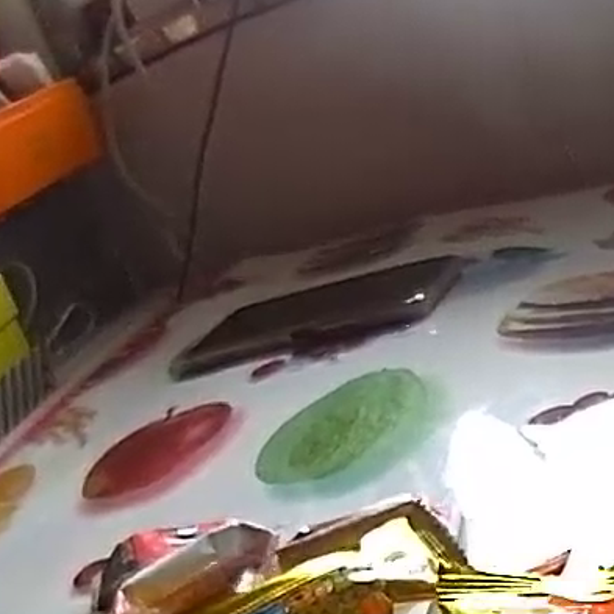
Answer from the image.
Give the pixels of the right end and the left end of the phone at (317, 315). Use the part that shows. (469, 276) and (168, 362)
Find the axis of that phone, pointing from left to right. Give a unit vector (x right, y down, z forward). x=0.85, y=-0.24, z=-0.46
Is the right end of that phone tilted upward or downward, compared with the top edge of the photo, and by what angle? 16° up
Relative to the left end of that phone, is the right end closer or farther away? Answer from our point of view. Closer
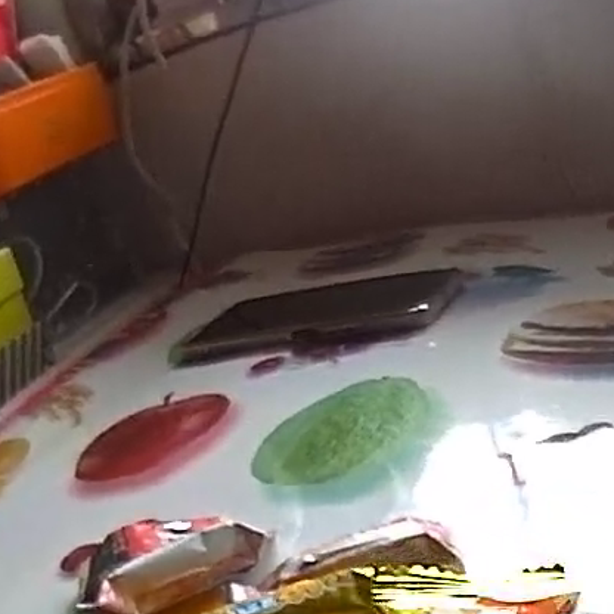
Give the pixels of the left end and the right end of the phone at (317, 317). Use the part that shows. (168, 347) and (468, 295)
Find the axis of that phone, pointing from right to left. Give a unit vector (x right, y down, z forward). x=-0.87, y=0.15, z=0.48
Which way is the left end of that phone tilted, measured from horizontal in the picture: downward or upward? Down
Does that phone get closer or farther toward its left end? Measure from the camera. Farther
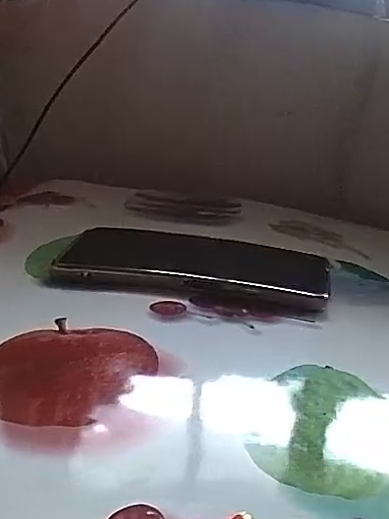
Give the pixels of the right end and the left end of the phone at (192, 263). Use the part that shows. (331, 287) and (51, 252)
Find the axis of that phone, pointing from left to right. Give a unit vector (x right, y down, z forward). x=0.98, y=0.16, z=-0.13
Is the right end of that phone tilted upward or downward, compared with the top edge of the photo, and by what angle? 7° down
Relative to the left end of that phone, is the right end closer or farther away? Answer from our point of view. Closer
